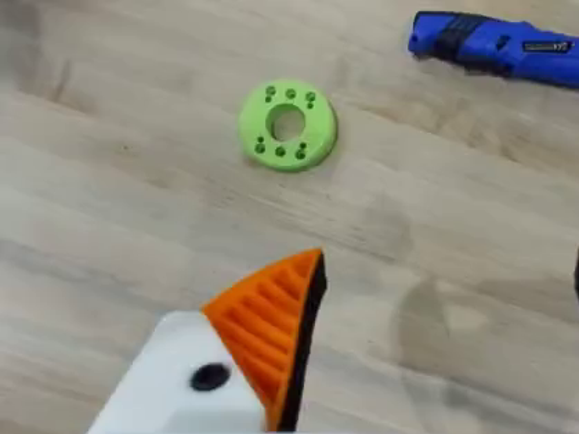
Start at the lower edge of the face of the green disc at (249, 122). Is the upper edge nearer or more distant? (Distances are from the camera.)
More distant
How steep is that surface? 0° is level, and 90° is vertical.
1°
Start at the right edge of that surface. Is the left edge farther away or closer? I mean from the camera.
Farther away
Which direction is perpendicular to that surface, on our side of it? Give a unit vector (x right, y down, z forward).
(-0.26, -0.15, -0.95)
